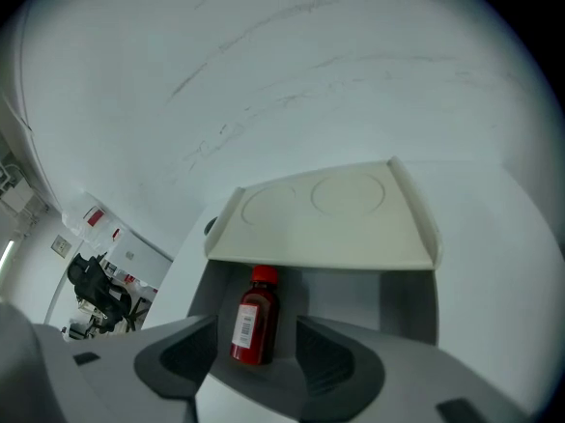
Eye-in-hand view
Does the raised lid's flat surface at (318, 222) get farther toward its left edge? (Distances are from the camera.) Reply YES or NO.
YES

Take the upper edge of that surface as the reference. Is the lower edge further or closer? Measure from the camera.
closer

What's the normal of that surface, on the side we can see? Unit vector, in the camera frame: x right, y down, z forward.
x=-0.35, y=-0.69, z=-0.63

